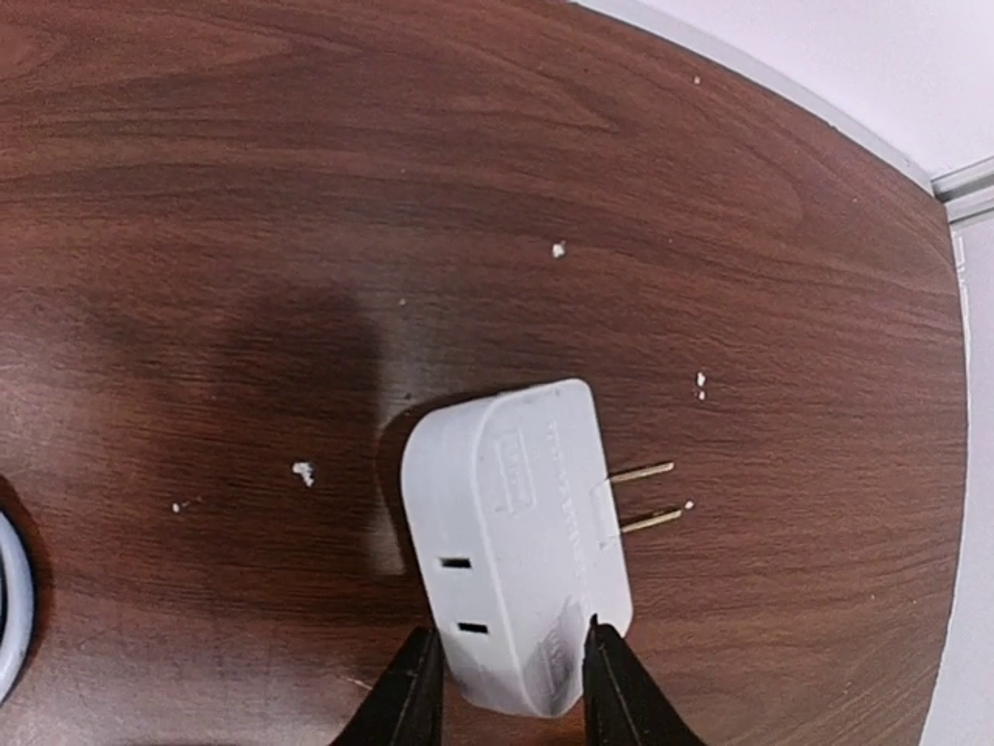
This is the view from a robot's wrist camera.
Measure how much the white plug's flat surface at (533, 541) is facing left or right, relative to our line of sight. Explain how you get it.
Normal (right, down, forward): x=0.70, y=-0.23, z=-0.68
Result: Right by 48°.
